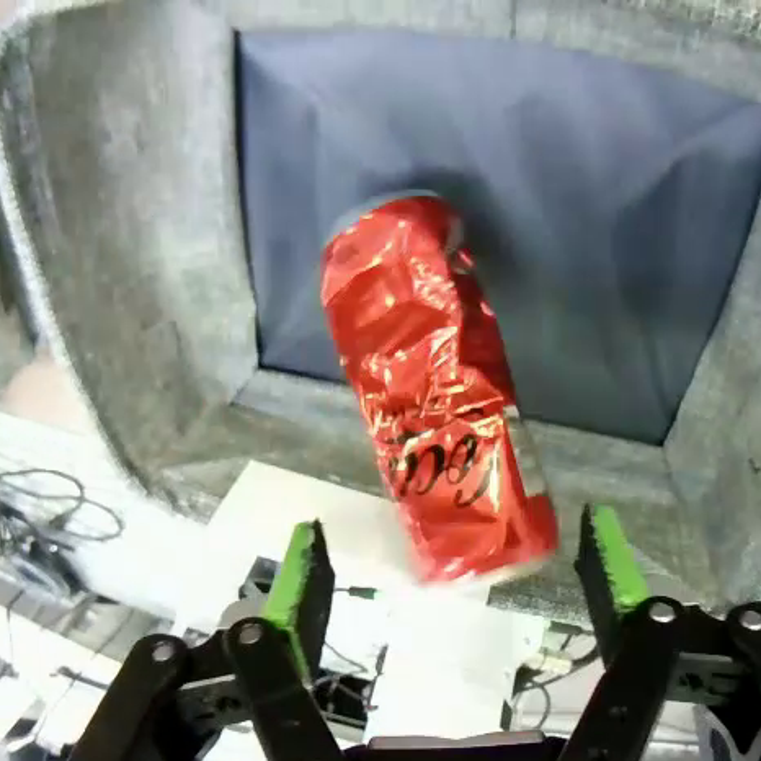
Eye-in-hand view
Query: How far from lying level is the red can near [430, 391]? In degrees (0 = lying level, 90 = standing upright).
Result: 27°
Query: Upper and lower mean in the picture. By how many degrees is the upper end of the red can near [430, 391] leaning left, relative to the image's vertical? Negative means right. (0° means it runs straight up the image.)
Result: 17
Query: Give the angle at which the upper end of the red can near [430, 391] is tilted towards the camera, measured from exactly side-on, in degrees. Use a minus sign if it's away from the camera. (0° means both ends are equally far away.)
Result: 4
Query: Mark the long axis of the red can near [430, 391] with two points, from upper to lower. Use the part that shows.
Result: [371, 206] and [488, 577]
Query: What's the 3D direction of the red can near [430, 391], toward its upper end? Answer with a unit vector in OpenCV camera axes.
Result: [-0.30, -0.95, -0.01]
